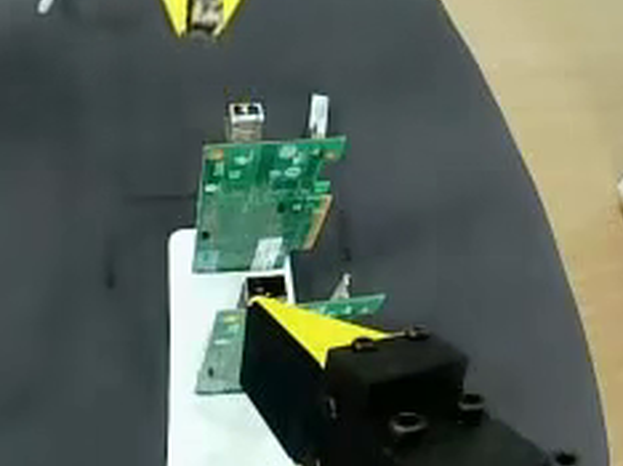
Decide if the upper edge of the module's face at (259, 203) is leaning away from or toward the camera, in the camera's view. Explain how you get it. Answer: Normal (right, down, forward): (0.19, 0.85, -0.48)
Result: Toward the camera
